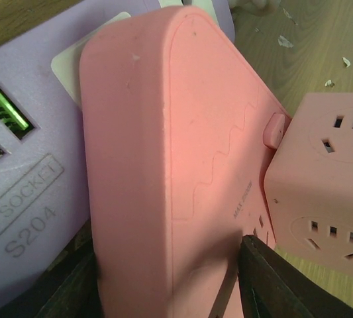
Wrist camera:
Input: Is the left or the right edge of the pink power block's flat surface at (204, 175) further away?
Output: Right.
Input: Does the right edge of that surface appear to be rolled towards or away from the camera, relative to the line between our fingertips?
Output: Away.
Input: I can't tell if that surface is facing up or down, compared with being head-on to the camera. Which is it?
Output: Down.
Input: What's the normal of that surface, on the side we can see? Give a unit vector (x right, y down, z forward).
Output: (0.81, 0.07, -0.58)
